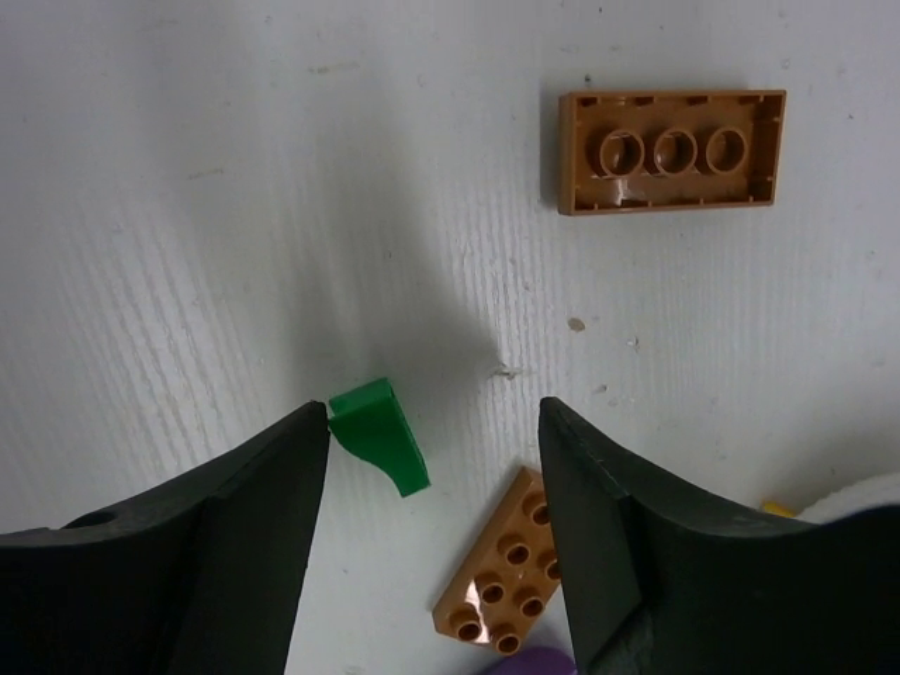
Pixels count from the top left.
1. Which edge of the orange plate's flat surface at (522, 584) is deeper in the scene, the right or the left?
The right edge.
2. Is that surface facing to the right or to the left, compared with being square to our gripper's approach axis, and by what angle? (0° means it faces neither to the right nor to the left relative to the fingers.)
11 degrees to the right.
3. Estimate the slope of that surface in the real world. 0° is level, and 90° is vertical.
4 degrees.
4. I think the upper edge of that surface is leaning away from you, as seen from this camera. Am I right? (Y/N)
N
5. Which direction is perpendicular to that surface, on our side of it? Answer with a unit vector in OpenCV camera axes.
[0.14, 0.22, -0.96]
